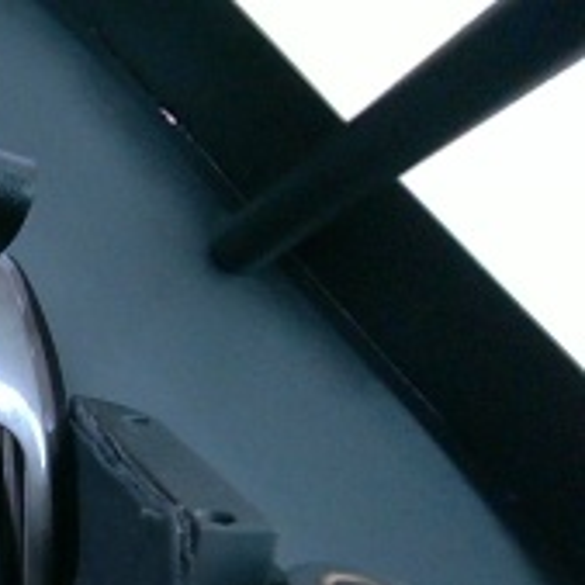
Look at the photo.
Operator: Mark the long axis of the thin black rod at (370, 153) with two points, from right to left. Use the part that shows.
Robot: (584, 3) and (216, 262)
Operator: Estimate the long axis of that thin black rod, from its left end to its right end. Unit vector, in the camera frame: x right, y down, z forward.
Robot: (0.52, -0.30, -0.80)
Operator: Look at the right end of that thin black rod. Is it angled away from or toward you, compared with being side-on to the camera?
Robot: Toward.
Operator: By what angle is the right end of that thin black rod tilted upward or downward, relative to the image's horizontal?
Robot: Up by 35°.
